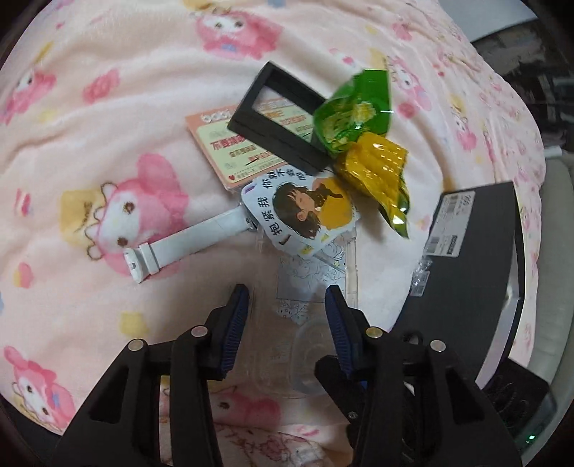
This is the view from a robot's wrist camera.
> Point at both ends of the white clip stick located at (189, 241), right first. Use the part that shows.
(251, 214) and (129, 270)
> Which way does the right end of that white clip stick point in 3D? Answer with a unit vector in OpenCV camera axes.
(0.84, -0.40, 0.36)
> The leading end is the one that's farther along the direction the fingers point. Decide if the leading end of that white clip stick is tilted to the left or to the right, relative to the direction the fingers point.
To the right.
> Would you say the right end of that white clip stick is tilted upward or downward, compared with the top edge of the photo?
Upward.
